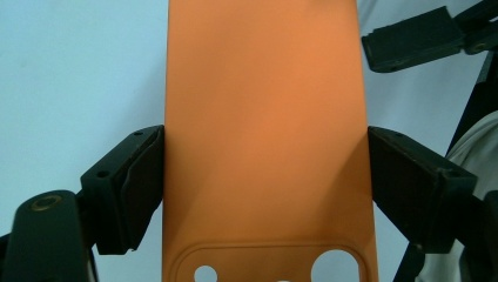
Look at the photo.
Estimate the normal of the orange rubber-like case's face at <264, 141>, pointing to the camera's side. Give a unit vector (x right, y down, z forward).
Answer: [0.01, -0.13, -0.99]
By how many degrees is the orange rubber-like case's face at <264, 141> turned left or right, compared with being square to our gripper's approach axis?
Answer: 1 degree right.
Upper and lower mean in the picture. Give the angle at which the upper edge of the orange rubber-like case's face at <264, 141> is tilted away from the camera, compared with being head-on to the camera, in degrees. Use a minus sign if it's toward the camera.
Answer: 8
